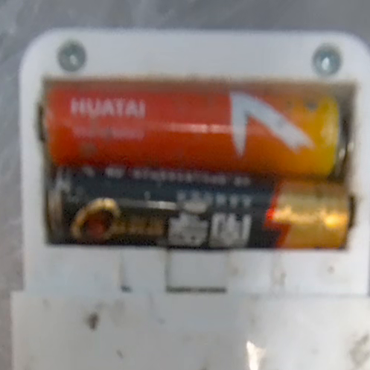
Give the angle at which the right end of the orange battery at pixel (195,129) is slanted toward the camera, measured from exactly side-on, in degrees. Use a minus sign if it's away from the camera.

-1

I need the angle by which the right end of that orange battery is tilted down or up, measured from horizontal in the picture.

Down by 2 degrees

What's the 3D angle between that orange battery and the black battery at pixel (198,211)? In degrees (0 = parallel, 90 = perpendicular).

1 degree

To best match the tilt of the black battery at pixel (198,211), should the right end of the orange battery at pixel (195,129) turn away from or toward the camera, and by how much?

Turn it toward the camera by 1 degree

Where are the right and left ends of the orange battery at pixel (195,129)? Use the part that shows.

(349,134) and (41,124)

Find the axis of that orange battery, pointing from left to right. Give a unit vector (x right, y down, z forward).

x=1.00, y=0.02, z=0.00

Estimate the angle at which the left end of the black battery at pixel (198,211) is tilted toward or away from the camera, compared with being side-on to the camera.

0 degrees

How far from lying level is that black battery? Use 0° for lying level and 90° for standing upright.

27 degrees

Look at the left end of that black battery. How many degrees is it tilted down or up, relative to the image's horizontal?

Up by 3 degrees

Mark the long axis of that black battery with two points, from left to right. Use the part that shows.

(45,204) and (351,218)

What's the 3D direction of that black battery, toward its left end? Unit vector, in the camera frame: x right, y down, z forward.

x=-1.00, y=-0.04, z=0.02

